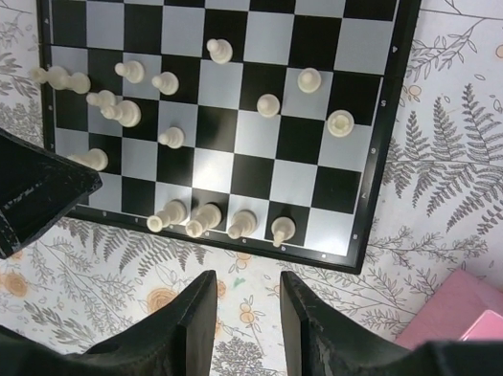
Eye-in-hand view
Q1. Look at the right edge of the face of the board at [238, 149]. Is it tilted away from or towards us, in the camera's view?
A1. towards

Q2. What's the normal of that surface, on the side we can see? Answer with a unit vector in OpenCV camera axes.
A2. (-0.23, 0.17, -0.96)

